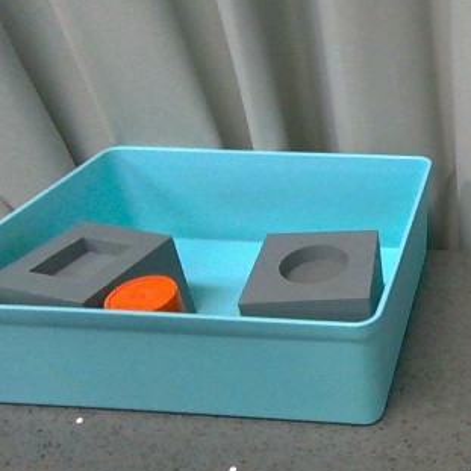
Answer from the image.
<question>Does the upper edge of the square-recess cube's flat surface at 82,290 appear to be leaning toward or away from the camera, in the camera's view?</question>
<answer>Away</answer>
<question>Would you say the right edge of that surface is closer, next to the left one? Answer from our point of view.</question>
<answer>Yep</answer>
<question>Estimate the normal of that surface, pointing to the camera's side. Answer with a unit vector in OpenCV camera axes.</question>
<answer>(-0.19, -0.85, -0.48)</answer>
